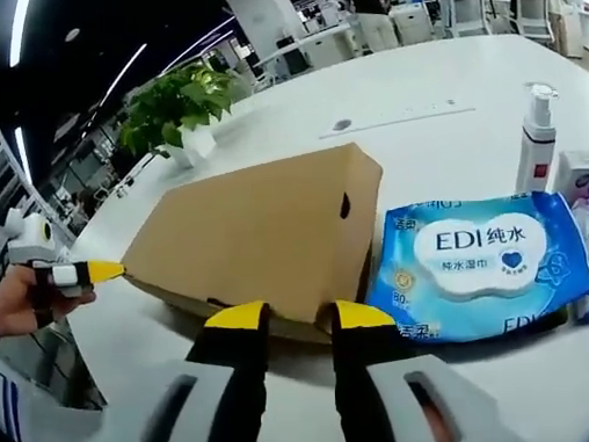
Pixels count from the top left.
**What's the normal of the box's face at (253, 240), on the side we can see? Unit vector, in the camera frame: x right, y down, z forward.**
(-0.45, -0.57, -0.69)

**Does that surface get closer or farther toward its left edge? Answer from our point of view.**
Farther.

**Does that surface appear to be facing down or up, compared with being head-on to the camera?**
Up.

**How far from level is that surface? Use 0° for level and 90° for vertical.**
5 degrees.

